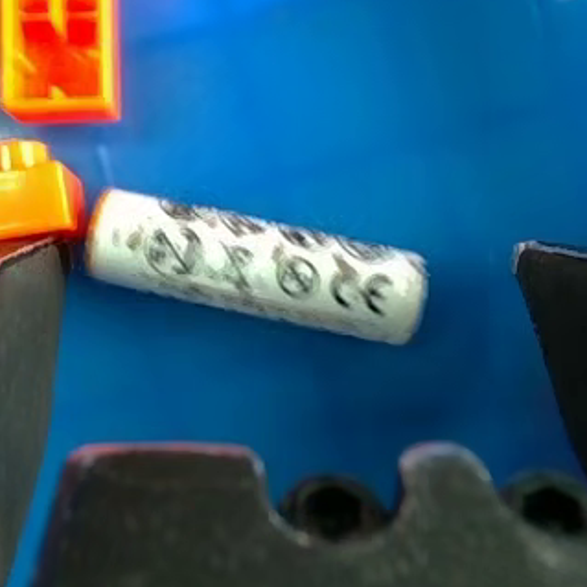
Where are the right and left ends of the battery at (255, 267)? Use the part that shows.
(424, 303) and (87, 231)
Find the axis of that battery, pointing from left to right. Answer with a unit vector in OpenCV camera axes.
(0.98, 0.21, 0.05)
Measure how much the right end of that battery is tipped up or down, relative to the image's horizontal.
12 degrees down
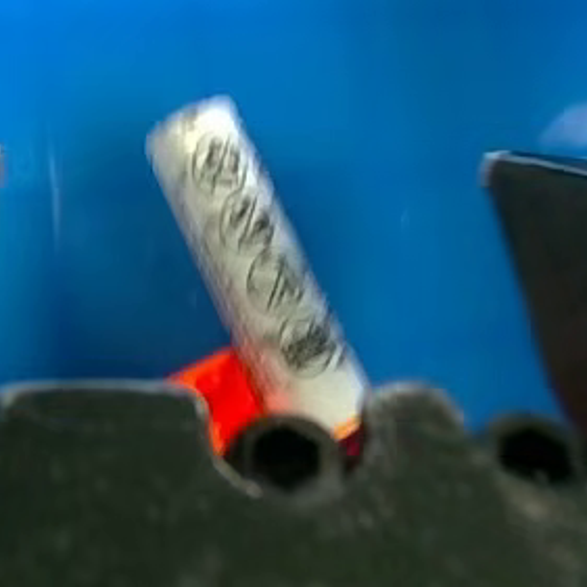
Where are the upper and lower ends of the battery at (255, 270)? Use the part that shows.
(178, 110) and (337, 440)
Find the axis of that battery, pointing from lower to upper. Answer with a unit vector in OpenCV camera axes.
(-0.44, -0.90, 0.02)
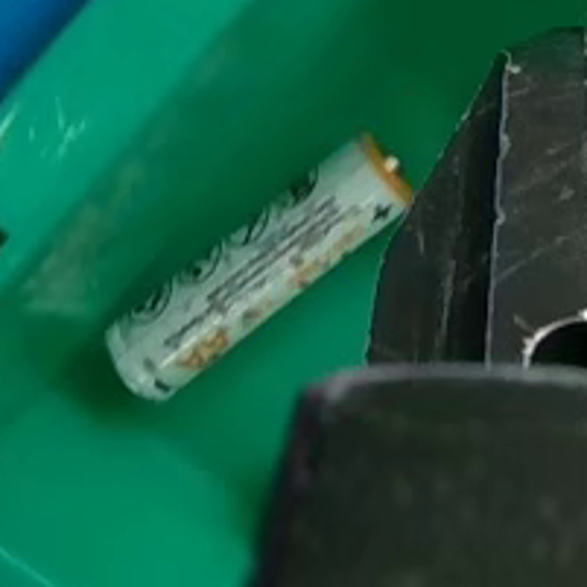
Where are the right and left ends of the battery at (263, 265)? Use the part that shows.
(394, 161) and (121, 378)
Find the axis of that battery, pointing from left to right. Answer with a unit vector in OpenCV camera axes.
(0.77, -0.61, -0.20)
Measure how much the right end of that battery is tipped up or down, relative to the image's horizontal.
38 degrees up
